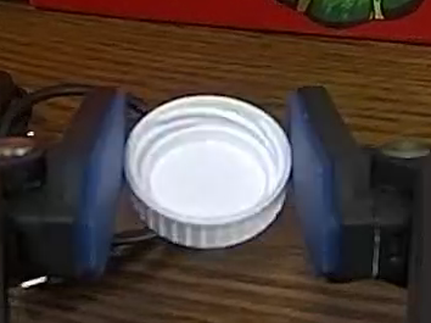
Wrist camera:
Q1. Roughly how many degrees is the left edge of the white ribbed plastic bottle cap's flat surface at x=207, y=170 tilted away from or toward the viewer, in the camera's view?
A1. 0°

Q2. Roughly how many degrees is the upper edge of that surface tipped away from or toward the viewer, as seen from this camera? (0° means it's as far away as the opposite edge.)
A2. 22° away

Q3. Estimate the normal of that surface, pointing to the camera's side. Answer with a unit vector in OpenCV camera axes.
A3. x=0.01, y=-0.39, z=-0.92

